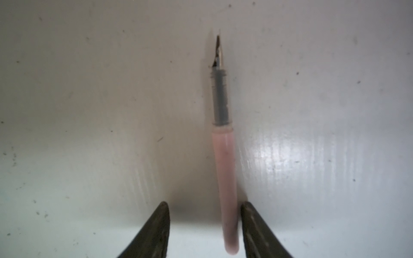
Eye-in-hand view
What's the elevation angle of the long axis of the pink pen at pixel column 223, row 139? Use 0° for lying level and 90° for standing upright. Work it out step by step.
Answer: Ends: lower column 231, row 254; upper column 216, row 35
Axis, upper to lower (right, down, forward): x=0.10, y=0.97, z=0.22
Up: x=-0.08, y=0.26, z=-0.96
Result: 2°.
